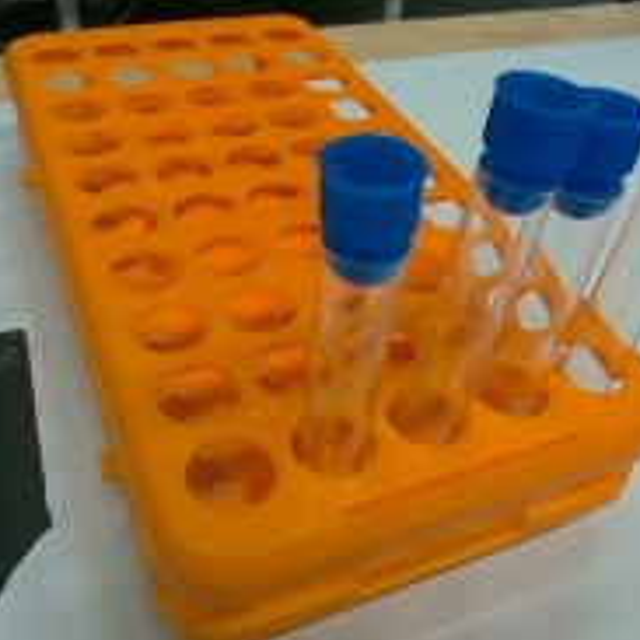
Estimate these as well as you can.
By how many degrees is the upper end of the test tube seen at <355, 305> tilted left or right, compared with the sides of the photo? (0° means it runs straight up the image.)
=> 9 degrees right.
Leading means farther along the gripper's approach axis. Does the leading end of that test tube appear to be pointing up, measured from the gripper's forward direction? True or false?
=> False.
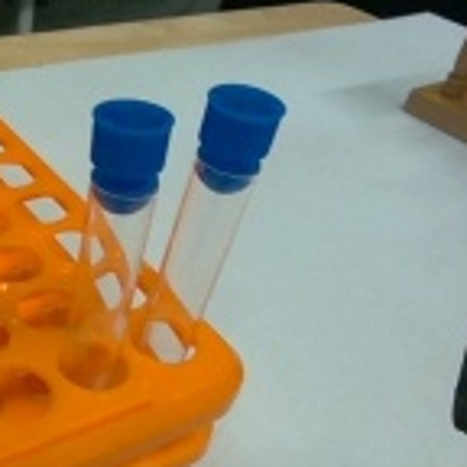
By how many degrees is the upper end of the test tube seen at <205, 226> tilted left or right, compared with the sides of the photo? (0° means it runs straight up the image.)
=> 19 degrees right.
